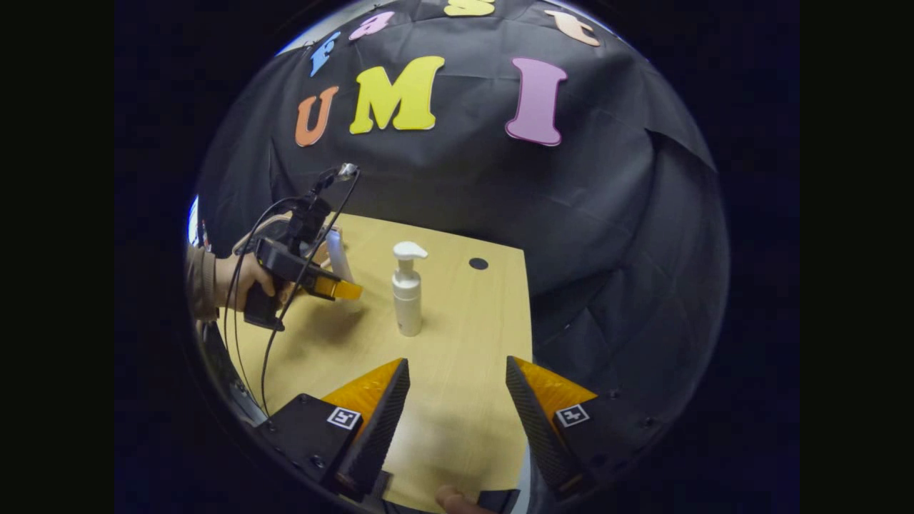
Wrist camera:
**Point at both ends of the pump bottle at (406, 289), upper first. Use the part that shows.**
(406, 241) and (409, 336)

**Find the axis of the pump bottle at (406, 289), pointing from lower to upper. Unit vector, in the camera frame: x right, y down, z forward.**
[0.11, -0.86, -0.49]

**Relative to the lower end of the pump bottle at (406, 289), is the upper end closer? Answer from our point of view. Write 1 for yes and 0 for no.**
1

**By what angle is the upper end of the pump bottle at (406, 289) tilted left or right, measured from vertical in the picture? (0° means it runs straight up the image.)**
left by 2 degrees

